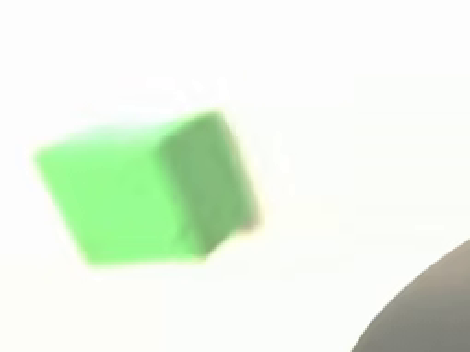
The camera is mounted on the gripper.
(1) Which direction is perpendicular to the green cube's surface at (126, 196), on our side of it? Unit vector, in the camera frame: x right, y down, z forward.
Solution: [-0.37, 0.32, -0.87]
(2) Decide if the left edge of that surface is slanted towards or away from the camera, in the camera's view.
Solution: Away.
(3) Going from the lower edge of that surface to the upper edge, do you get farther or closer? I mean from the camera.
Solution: Closer.
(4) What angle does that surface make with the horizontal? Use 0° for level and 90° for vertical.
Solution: 9 degrees.
